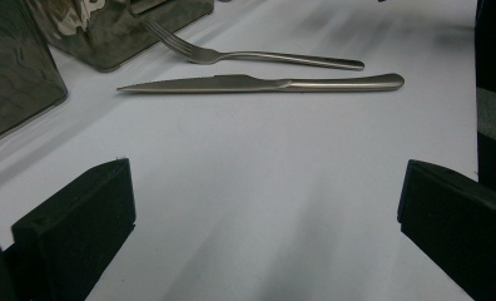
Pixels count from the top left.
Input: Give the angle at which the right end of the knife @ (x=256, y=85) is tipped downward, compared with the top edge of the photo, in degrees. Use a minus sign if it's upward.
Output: 0
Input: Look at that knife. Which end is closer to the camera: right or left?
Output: the left end
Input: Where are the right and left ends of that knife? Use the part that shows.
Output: (x=403, y=84) and (x=118, y=86)
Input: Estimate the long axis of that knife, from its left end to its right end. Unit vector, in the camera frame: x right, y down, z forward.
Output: [0.98, -0.04, 0.17]
